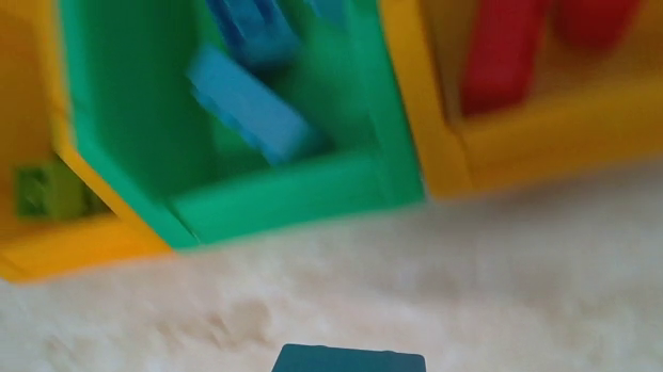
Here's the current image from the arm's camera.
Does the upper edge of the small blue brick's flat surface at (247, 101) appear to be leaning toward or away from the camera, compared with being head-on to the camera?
Away from the camera.
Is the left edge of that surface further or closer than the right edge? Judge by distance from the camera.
Further.
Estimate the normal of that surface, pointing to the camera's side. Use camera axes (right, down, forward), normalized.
x=-0.30, y=-0.17, z=-0.94
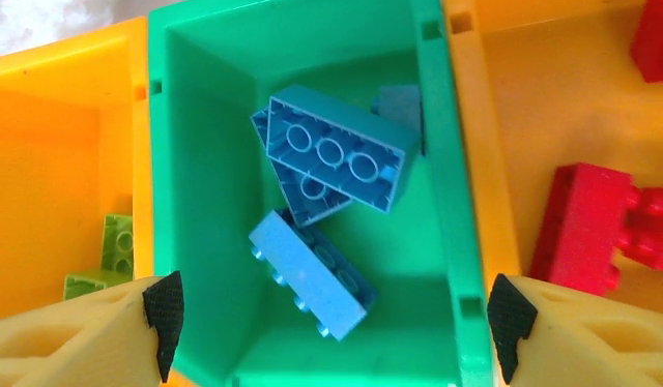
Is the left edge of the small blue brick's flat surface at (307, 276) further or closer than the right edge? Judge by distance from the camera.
Further.
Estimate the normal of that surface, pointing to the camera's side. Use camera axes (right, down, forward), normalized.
x=-0.29, y=-0.03, z=-0.96
